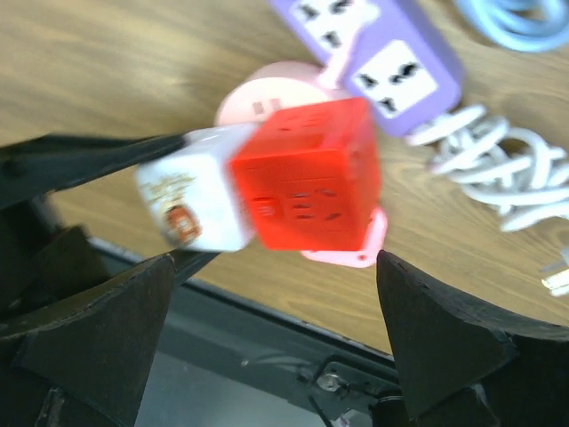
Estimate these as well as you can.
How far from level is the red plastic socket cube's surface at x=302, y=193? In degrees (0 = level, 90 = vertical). 7 degrees
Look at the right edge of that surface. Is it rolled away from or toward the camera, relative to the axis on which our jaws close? Toward
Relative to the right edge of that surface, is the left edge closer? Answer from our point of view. No
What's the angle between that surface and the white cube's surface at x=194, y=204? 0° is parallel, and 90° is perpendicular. 10 degrees
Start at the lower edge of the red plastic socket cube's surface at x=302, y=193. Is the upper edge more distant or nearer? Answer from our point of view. Nearer
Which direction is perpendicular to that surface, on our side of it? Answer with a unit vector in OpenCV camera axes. [-0.25, 0.58, -0.78]
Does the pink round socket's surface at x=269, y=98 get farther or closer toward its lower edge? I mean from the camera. Farther
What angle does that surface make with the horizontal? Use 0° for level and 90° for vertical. 8 degrees
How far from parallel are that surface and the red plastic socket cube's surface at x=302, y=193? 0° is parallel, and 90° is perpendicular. 8 degrees
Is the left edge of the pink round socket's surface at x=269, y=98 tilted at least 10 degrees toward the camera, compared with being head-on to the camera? No
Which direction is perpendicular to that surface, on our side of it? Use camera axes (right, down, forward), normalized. [-0.31, 0.46, -0.83]
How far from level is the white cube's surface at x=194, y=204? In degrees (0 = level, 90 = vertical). 10 degrees
